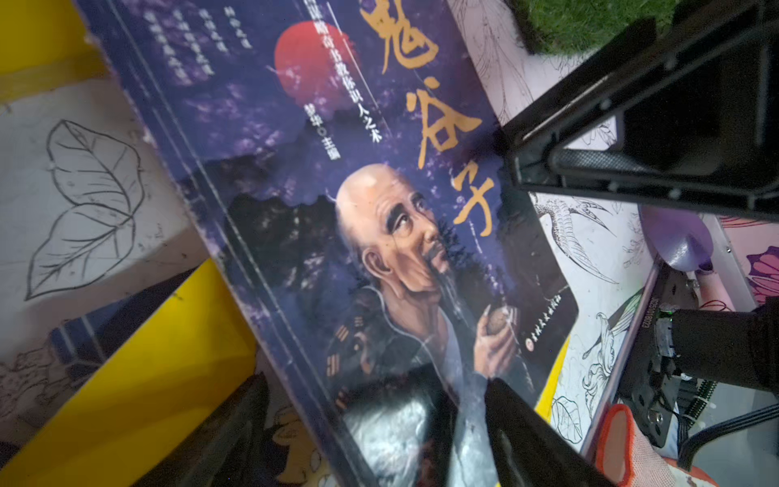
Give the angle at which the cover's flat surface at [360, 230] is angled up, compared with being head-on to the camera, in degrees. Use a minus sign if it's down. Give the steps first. Normal (right, down, forward): x=0.52, y=-0.20, z=-0.83
Result: 15
